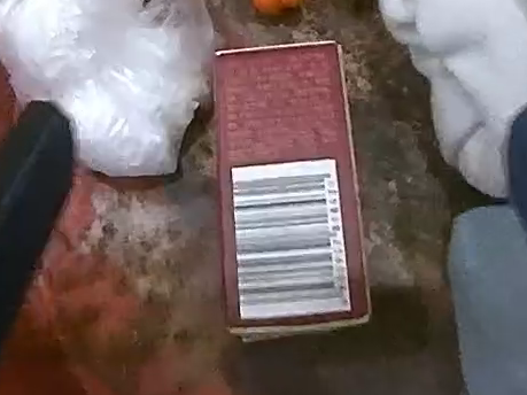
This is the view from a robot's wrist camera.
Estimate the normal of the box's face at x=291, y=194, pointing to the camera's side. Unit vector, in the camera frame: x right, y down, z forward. (-0.10, -0.22, -0.97)
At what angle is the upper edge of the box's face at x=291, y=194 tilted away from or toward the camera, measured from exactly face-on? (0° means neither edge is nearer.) 13 deg away
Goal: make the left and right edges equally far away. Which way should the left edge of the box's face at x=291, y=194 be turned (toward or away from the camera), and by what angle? turn it 4 deg toward the camera
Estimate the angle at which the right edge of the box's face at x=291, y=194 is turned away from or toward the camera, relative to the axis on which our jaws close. 5 deg toward
